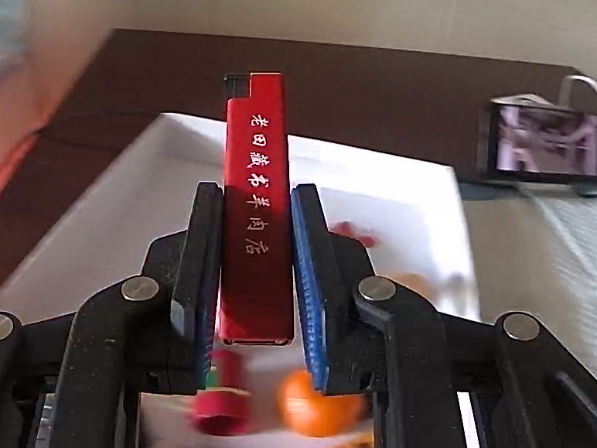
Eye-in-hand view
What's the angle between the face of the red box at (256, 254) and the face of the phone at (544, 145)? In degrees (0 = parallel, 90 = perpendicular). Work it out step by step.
Normal (right, down, forward): x=0.03, y=-0.41, z=-0.91
Other normal: x=-0.01, y=0.11, z=-0.99
Result: 31 deg.
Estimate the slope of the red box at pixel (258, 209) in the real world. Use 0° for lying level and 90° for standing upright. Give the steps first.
Ends: upper (257, 73); lower (258, 344)
Axis, lower to upper (right, down, forward): x=-0.05, y=-0.90, z=0.43
Up: x=0.13, y=-0.75, z=-0.65
Result: 23 deg.
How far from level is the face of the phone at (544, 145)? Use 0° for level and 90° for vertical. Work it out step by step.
Normal (right, down, forward): x=-0.01, y=0.11, z=-0.99
Up: x=0.13, y=-0.75, z=-0.65
Result: 56 deg.
